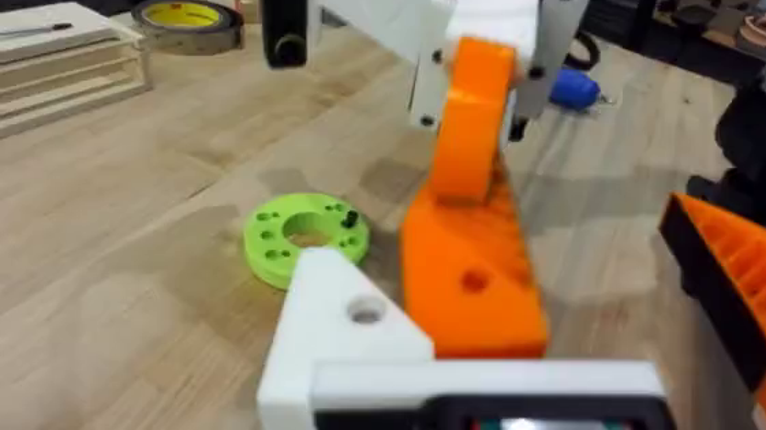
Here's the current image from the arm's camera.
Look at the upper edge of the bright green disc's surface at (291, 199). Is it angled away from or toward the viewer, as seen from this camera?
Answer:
Away
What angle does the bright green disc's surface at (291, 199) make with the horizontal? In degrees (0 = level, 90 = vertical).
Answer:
1°
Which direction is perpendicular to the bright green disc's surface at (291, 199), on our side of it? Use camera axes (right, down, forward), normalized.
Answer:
[0.12, -0.75, -0.65]
